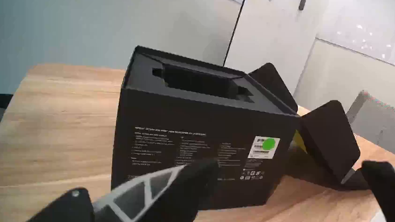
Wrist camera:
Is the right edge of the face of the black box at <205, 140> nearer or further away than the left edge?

further away

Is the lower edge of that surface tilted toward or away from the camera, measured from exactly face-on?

away

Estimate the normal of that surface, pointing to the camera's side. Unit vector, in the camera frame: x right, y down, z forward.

x=0.17, y=0.41, z=-0.89

